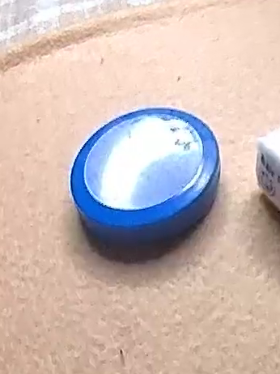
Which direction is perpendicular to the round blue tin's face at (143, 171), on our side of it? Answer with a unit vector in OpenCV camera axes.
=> (-0.19, -0.63, -0.76)
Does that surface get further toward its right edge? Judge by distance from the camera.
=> No
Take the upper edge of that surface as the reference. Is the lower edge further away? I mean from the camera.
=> No
